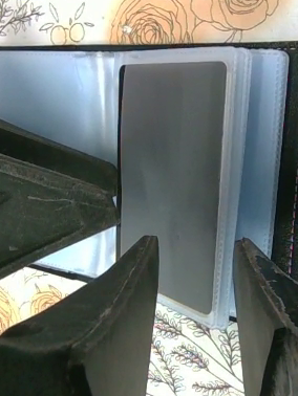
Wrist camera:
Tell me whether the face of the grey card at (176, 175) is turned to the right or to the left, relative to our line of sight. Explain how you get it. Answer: Normal (right, down, forward): x=-0.72, y=0.12, z=-0.69
Result: To the left.
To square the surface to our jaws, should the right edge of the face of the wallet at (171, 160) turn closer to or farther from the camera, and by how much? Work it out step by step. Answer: Normal (right, down, forward): x=-0.71, y=0.13, z=-0.70
Line between the fingertips: x=0.99, y=-0.01, z=-0.11
Result: Turn it farther from the camera by 38°.
